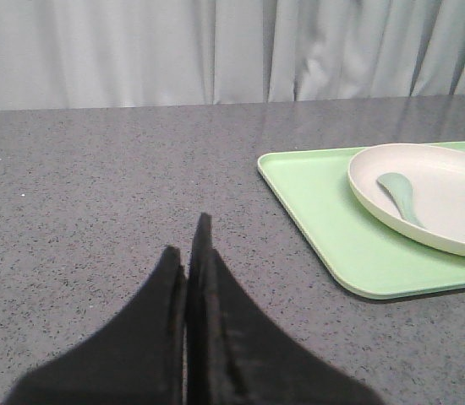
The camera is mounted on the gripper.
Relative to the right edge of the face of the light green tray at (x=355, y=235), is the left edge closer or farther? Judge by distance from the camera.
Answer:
closer
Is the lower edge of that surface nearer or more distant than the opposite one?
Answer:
nearer
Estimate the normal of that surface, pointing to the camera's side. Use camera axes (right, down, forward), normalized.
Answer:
[0.08, -0.84, -0.54]
